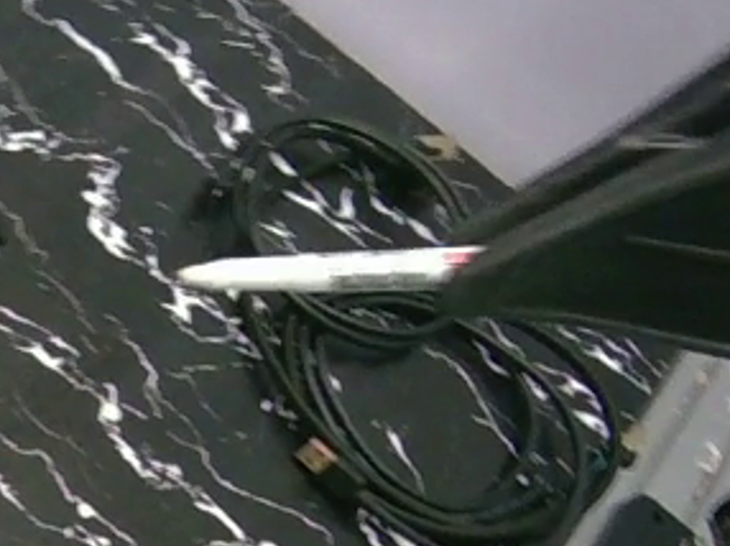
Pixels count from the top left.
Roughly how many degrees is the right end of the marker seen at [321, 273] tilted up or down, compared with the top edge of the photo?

up by 2°

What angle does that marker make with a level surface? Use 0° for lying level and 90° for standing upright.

29°

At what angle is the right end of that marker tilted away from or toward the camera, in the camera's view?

away by 7°

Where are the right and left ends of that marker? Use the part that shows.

[478, 268] and [180, 277]

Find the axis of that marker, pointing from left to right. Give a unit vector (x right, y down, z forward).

(0.99, 0.03, 0.15)

